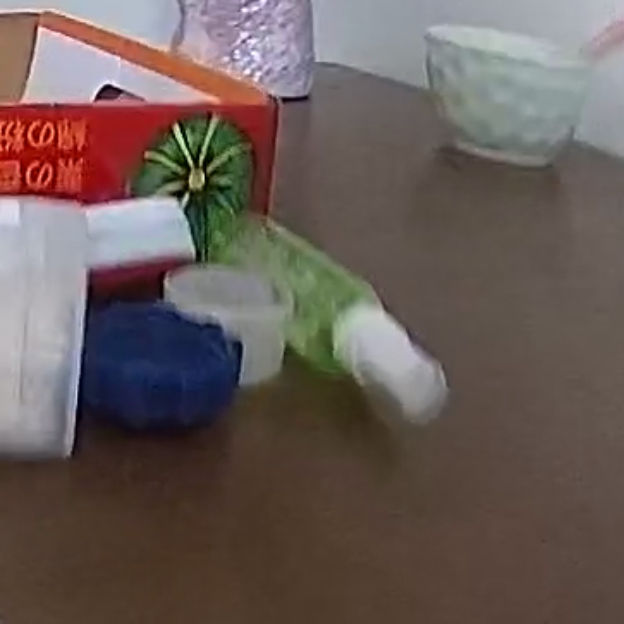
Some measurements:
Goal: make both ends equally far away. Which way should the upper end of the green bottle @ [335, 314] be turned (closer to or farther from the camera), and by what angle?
turn it closer to the camera by 47 degrees
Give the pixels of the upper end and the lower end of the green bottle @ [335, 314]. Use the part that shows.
[232, 212] and [435, 418]
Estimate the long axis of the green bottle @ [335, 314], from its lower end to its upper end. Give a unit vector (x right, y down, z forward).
(-0.50, -0.47, 0.73)
